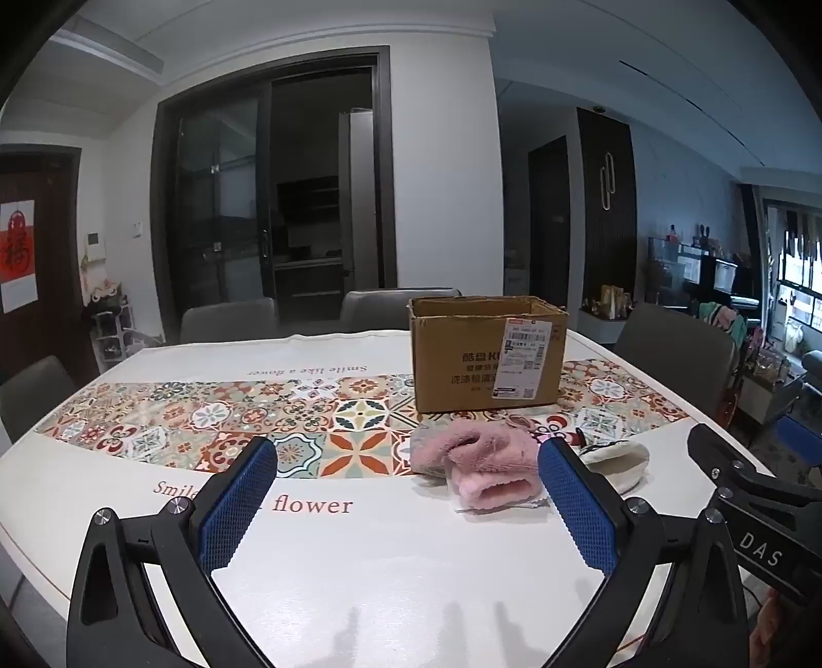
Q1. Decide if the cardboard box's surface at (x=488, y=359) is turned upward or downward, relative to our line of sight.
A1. Down

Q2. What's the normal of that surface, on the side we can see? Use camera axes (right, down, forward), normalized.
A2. (0.03, 0.31, -0.95)

